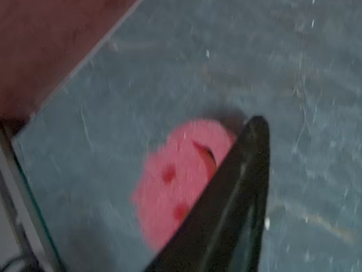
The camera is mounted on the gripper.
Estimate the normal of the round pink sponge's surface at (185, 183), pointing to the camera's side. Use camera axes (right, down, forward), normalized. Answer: [-0.56, -0.26, -0.79]
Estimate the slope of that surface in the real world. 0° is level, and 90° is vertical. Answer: 0 degrees
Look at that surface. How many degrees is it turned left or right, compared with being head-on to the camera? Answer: 34 degrees left
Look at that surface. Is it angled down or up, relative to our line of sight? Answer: up
